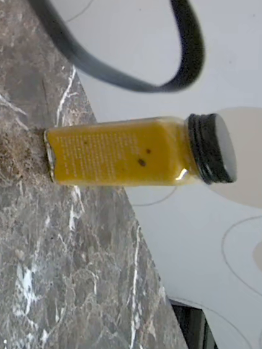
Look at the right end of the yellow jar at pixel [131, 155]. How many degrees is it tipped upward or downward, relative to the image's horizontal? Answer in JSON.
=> {"direction": "up", "degrees": 3}
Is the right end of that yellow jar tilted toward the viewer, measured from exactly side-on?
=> yes
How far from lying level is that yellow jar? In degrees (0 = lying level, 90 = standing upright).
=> 87 deg
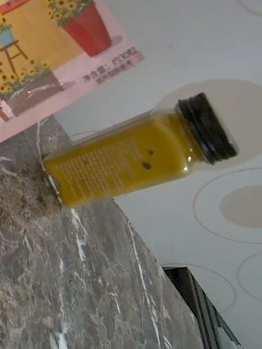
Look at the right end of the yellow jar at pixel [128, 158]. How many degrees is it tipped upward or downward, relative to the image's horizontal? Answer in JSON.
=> {"direction": "up", "degrees": 20}
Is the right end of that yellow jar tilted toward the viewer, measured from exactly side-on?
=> yes
